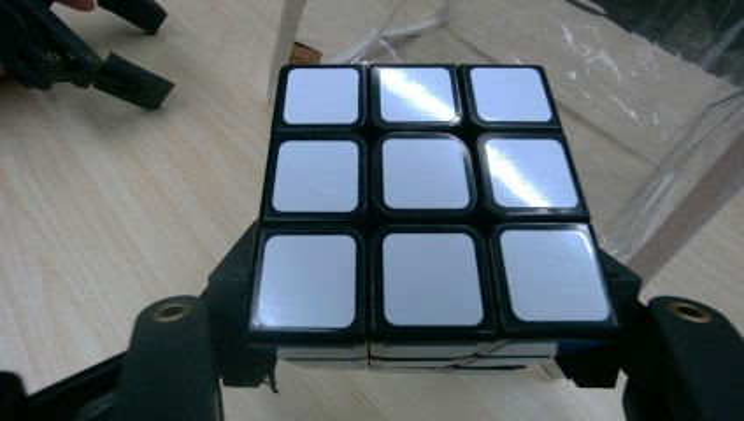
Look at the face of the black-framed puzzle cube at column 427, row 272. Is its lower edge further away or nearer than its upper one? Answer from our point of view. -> Nearer
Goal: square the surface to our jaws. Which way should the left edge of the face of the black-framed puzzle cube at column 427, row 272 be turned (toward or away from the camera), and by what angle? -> Turn it 1° toward the camera
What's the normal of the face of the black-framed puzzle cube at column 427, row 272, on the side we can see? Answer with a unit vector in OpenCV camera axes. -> [0.00, -0.46, -0.89]
